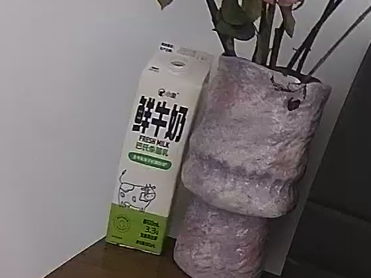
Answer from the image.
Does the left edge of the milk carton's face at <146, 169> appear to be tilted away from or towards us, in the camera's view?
away
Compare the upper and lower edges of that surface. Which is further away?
lower
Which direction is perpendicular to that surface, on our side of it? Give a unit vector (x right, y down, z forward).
x=-0.16, y=0.15, z=-0.98
